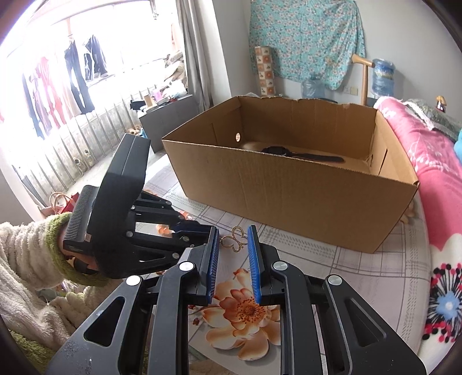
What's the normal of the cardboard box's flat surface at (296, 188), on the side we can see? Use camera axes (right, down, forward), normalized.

x=-0.50, y=0.67, z=-0.56

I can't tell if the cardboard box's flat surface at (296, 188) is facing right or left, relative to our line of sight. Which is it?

Left

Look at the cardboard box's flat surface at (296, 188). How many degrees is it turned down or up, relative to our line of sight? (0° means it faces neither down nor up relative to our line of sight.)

44 deg down

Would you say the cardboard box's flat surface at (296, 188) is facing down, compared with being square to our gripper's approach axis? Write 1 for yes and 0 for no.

1

